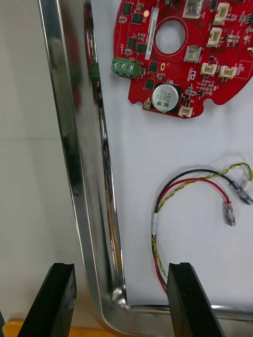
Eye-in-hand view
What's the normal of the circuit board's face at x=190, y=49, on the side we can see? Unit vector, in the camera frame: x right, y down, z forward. x=-0.32, y=0.33, z=-0.89
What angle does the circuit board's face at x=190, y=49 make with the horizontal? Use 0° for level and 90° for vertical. 10°.
